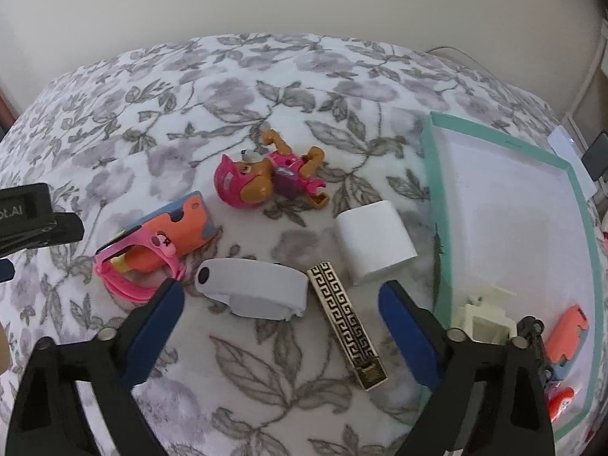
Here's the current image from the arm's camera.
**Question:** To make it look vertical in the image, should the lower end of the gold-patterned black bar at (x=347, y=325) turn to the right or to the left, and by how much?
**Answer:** Turn it 27° left.

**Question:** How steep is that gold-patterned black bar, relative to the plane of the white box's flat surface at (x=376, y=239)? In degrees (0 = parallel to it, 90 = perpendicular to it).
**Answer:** 1°.

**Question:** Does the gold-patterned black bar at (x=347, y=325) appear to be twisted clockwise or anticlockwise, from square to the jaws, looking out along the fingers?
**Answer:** Anticlockwise.

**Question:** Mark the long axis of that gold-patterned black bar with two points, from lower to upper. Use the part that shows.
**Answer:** (x=377, y=385) and (x=316, y=265)

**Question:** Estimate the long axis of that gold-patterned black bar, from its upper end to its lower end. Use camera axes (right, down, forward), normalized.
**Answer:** x=0.43, y=0.81, z=-0.39

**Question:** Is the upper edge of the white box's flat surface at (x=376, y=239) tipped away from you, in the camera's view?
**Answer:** Yes.

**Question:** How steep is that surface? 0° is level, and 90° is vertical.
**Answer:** 3°.

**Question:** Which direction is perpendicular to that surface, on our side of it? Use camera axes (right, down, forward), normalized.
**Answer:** x=-0.05, y=-0.43, z=-0.90

